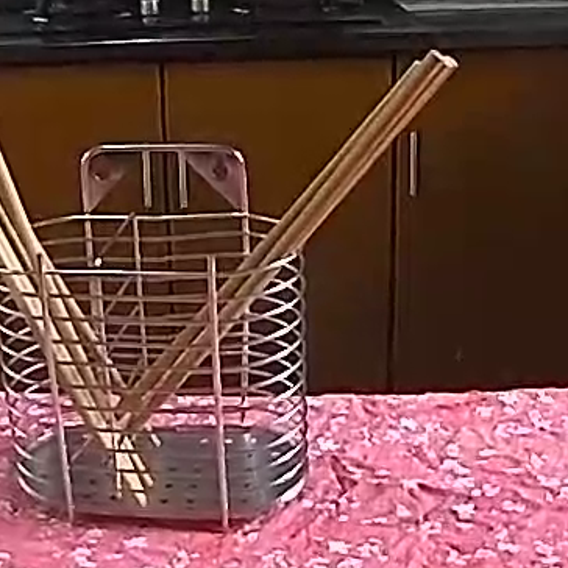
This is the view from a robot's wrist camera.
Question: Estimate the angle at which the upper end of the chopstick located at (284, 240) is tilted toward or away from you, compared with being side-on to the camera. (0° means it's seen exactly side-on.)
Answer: 22 degrees toward me.

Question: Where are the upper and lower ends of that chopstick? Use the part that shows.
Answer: (447, 54) and (118, 423)

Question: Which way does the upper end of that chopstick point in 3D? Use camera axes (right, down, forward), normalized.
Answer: x=0.62, y=-0.68, z=-0.39

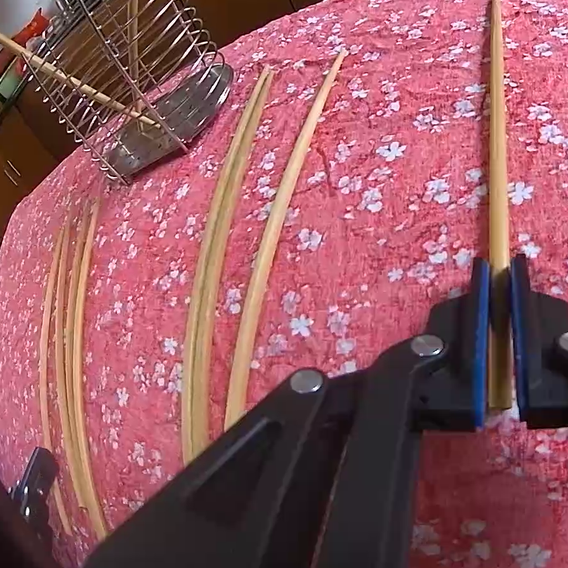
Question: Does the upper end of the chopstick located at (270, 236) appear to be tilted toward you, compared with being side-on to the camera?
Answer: No.

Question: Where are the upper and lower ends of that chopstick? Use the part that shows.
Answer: (343, 50) and (232, 431)

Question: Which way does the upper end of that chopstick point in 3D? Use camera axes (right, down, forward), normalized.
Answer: x=0.25, y=-0.93, z=0.27

